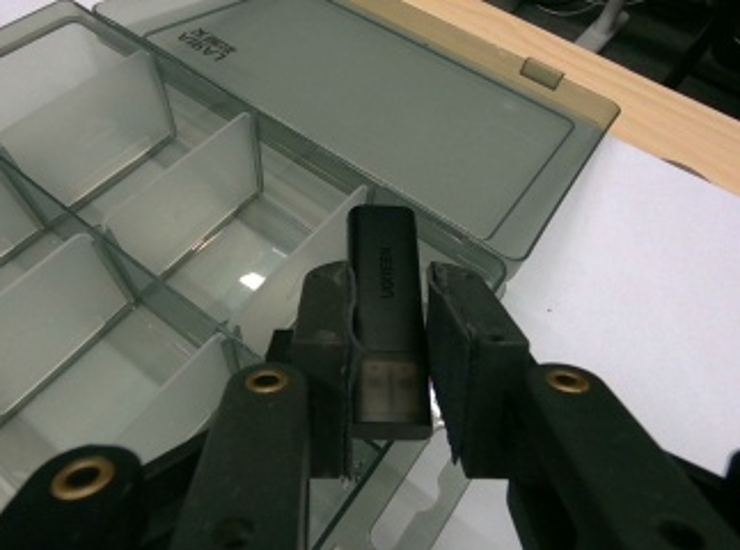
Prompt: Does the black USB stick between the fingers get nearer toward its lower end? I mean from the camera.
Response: yes

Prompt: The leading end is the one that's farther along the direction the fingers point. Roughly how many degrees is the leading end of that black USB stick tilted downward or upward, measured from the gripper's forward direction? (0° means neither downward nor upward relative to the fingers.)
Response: up by 41 degrees

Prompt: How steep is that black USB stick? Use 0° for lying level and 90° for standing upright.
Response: 2 degrees

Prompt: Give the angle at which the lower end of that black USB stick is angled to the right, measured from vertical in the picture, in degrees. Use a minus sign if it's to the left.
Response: 5

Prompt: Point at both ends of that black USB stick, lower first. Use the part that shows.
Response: [397, 439] and [377, 206]

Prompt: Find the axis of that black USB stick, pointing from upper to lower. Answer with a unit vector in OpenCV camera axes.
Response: [0.06, 0.85, -0.52]

